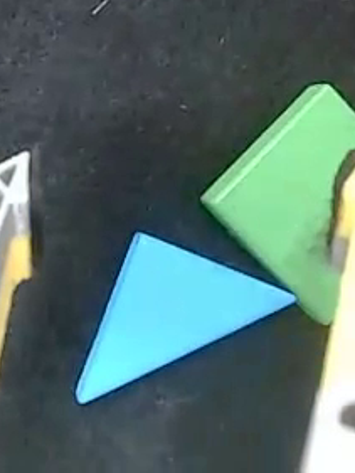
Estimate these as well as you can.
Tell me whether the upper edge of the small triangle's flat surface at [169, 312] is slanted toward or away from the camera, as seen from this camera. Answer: Toward.
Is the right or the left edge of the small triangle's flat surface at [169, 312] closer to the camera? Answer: Left.
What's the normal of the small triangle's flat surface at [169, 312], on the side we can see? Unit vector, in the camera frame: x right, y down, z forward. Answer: (0.21, 0.21, -0.95)
